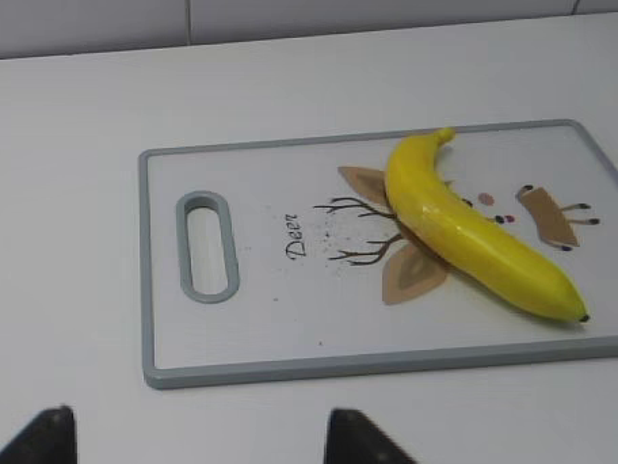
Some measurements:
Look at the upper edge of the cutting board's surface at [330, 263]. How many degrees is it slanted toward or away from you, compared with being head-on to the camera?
Away by 43 deg
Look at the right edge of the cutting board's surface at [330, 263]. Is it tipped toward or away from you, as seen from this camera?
Away
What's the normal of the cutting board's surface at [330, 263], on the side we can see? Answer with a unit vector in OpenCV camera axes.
(0.09, -0.72, -0.69)
